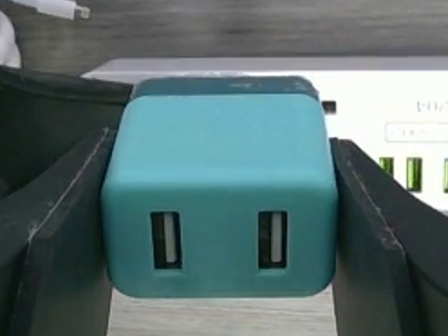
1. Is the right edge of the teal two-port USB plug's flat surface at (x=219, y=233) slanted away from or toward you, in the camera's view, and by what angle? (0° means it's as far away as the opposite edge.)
toward by 3 degrees
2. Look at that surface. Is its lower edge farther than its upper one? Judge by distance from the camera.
yes
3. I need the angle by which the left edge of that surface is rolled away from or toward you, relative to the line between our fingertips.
away by 1 degree
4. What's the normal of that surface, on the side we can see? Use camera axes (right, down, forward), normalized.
(-0.04, 0.45, -0.89)
